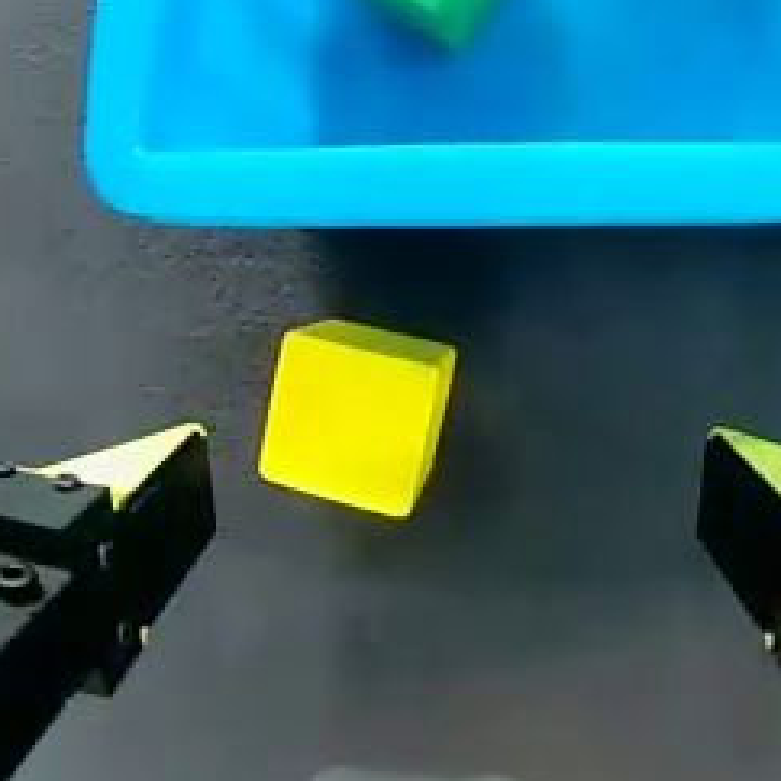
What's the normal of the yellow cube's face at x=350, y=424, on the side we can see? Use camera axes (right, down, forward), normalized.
(-0.16, 0.15, -0.97)
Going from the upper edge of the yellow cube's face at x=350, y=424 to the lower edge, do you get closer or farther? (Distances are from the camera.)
farther
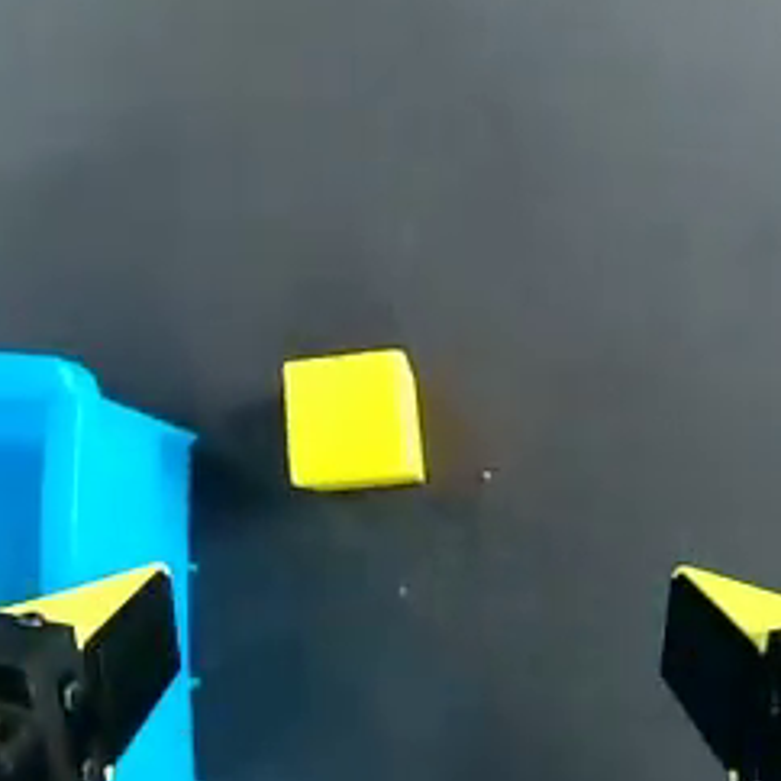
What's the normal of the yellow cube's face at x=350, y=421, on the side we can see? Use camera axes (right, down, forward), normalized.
(-0.07, -0.15, -0.99)
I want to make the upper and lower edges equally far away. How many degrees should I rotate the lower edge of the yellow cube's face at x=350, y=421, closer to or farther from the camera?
turn it farther from the camera by 6°
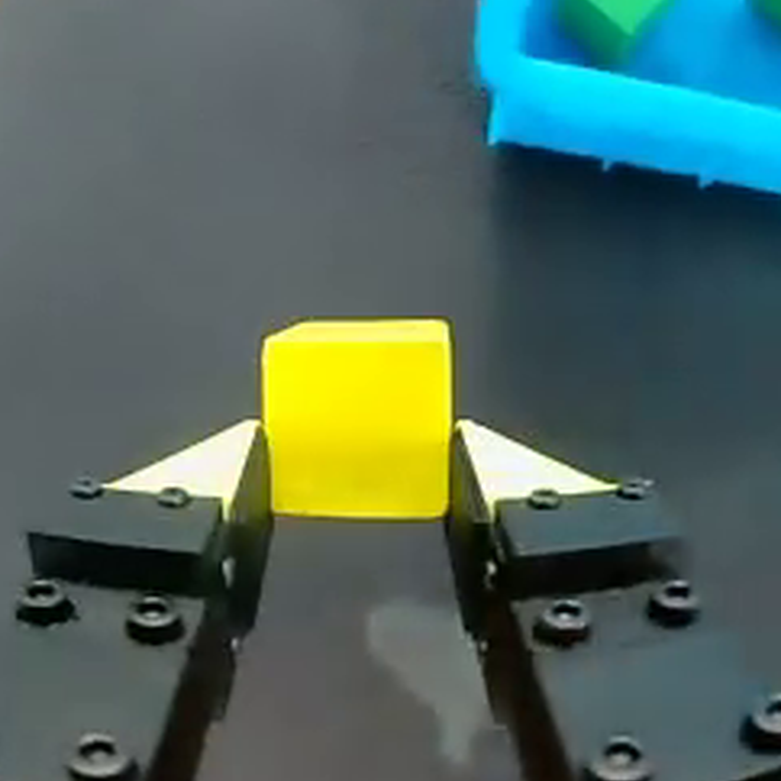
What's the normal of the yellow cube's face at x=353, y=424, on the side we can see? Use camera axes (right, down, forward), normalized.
(-0.01, 0.29, -0.96)
